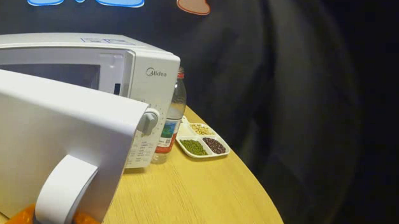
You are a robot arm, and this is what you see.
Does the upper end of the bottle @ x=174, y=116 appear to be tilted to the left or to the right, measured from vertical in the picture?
Right

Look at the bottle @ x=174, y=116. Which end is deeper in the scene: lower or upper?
Lower

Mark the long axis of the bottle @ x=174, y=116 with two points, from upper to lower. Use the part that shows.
x=183, y=67 and x=158, y=164

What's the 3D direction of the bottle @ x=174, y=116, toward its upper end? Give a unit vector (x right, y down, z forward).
x=0.26, y=-0.93, z=-0.27

